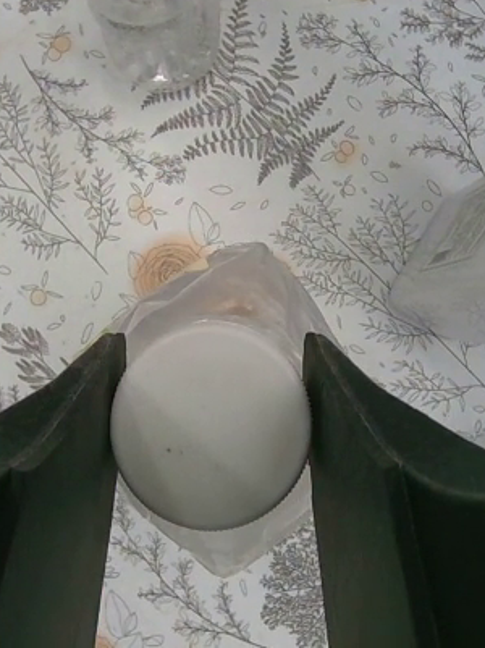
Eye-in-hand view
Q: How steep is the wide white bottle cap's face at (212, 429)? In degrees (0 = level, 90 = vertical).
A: 3°
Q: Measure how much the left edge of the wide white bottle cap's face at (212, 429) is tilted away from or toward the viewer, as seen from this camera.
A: 1° toward
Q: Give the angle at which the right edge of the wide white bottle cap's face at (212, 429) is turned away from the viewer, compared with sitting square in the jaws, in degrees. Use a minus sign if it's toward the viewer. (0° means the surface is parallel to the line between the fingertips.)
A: 3
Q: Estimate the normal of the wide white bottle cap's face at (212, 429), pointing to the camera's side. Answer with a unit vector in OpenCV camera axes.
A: x=0.07, y=0.00, z=-1.00
